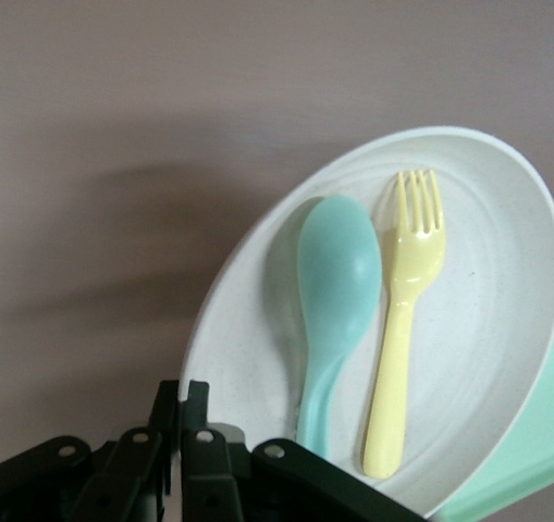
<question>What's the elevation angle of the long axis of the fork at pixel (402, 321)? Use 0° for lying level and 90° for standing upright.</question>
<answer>4 degrees</answer>
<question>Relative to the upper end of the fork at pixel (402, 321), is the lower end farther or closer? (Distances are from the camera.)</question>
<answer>farther</answer>
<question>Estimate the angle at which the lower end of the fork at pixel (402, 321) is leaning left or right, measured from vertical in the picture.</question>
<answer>10 degrees left</answer>
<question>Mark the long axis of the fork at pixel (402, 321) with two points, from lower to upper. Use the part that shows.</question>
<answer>(375, 478) and (428, 170)</answer>
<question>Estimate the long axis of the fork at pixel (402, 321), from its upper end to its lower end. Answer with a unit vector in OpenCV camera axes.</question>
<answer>x=-0.07, y=0.96, z=0.28</answer>
